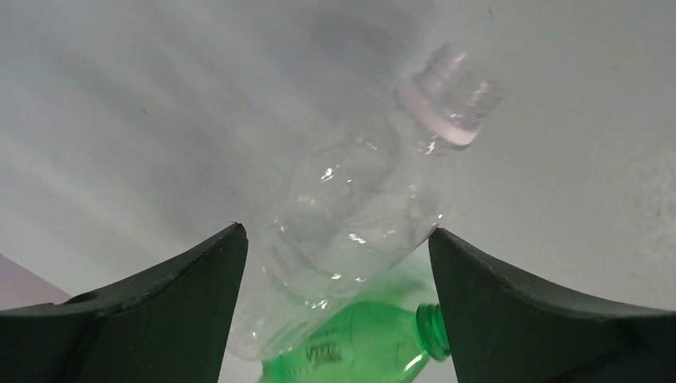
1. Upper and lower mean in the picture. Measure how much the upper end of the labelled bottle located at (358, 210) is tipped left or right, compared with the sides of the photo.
right by 39 degrees
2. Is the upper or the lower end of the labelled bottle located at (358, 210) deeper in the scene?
the lower end
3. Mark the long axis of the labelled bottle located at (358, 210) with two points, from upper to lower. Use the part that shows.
(476, 63) and (238, 359)
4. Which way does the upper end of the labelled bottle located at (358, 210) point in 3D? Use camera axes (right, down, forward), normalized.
(0.47, -0.66, -0.58)
